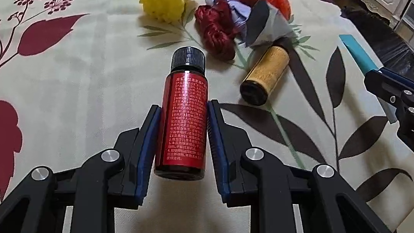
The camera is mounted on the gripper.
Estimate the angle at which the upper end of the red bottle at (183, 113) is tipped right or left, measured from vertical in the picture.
4° right
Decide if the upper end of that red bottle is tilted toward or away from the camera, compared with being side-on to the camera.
Away from the camera
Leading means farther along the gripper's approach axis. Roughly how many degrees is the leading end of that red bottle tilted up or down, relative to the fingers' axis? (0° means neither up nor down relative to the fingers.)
32° up
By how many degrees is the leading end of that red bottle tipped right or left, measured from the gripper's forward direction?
4° right
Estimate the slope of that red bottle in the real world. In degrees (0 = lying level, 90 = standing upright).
1°
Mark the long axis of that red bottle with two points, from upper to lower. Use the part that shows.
(187, 46) and (179, 179)
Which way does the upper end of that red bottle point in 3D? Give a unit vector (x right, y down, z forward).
[0.00, -0.89, 0.46]
